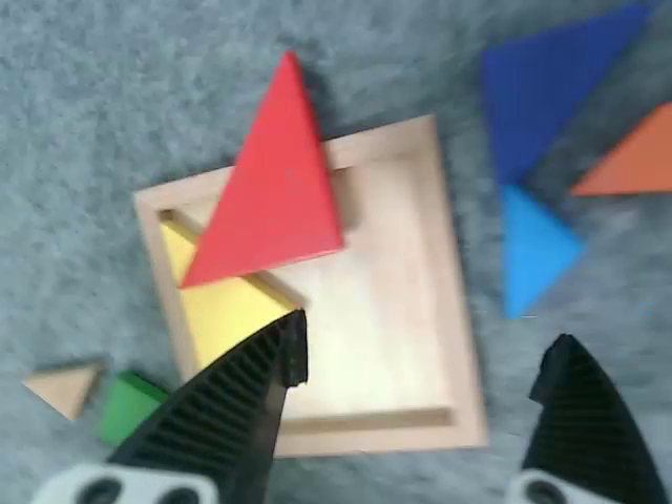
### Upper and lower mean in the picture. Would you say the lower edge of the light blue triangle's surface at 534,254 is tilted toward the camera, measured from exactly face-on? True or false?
False.

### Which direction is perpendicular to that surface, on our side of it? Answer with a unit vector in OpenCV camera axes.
x=-0.13, y=0.38, z=-0.92

